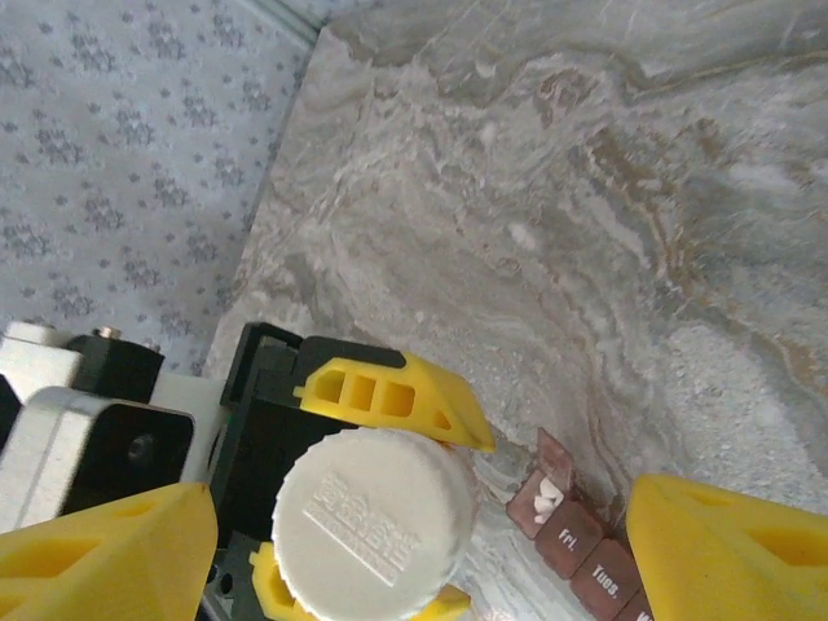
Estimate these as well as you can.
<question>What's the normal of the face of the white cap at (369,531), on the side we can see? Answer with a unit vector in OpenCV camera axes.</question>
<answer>x=-0.16, y=-0.30, z=-0.94</answer>
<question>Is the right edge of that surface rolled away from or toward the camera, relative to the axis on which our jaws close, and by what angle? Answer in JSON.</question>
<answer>{"direction": "toward", "degrees": 9}</answer>
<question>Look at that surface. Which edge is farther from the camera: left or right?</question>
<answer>left</answer>
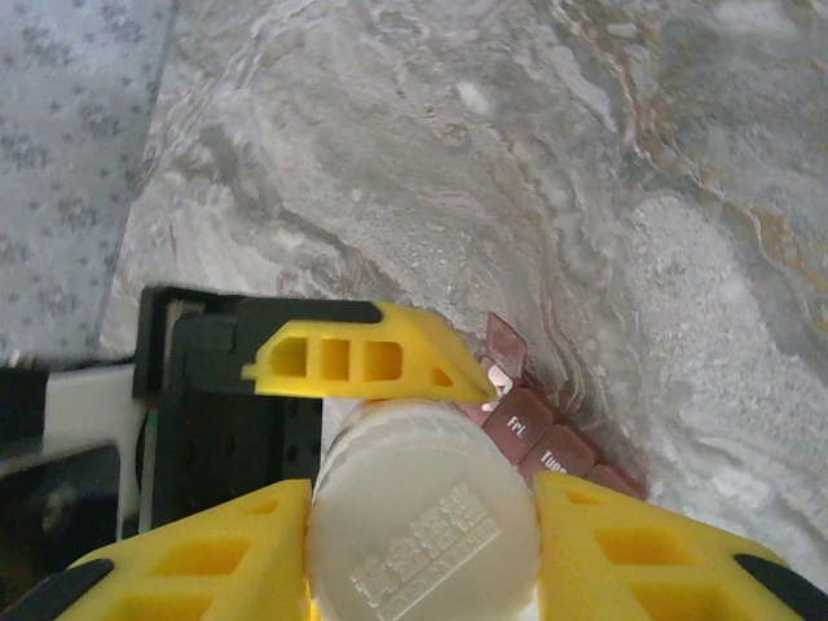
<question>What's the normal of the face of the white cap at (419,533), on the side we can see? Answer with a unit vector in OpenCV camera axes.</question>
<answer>x=0.01, y=-0.18, z=-0.98</answer>
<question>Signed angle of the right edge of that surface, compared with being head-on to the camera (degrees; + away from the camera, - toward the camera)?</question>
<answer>1</answer>
